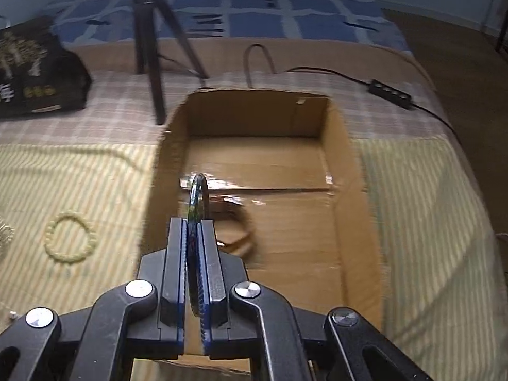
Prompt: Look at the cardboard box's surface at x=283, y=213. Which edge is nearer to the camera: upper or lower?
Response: Lower

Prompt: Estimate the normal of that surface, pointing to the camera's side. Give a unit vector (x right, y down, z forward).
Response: (0.06, -0.56, -0.83)

